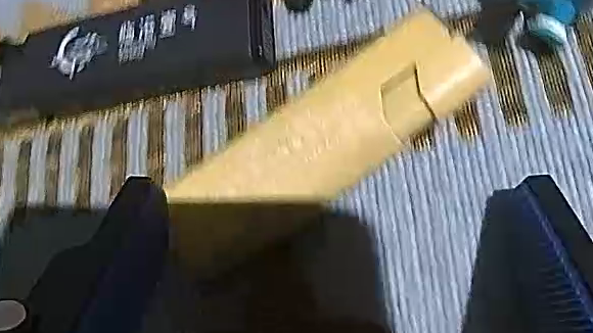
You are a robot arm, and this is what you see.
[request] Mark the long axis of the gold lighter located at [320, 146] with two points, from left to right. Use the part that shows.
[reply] [173, 250] and [465, 38]
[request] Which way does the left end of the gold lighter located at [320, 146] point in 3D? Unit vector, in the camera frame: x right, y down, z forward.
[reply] [-0.80, 0.58, 0.13]
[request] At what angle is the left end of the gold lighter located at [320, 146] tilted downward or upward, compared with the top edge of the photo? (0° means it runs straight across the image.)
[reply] Down by 36°
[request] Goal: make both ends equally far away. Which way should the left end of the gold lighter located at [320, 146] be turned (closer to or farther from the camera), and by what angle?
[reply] Turn it closer to the camera by 5°
